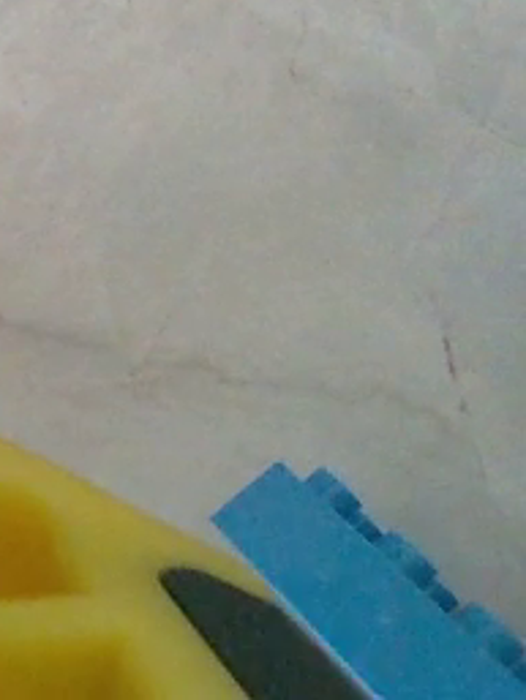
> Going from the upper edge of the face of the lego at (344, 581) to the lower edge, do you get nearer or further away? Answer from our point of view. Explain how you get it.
Normal (right, down, forward): [-0.27, -0.44, -0.86]
Result: Nearer.
